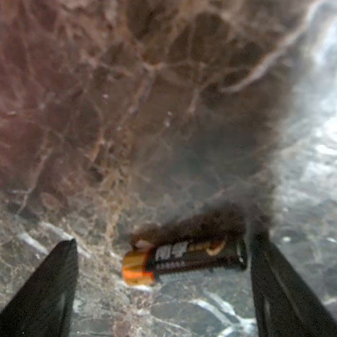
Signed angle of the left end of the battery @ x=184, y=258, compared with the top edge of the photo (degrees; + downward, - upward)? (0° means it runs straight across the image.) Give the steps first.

Ends: left x=122, y=271; right x=246, y=245
Result: 12

